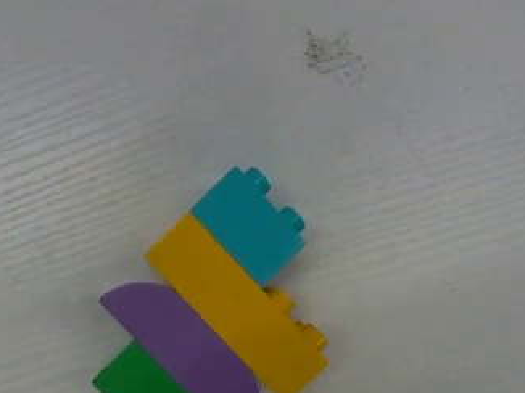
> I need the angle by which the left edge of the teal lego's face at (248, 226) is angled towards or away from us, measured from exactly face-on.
Towards by 8 degrees.
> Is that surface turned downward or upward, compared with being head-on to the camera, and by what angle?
Up by 5 degrees.
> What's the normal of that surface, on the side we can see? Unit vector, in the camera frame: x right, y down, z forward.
(0.17, -0.13, -0.98)
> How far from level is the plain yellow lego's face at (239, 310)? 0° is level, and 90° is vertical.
1 degree.
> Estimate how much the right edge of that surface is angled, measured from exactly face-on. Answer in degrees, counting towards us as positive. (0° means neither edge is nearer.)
-8
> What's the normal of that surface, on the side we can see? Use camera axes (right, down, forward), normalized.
(0.17, -0.12, -0.98)
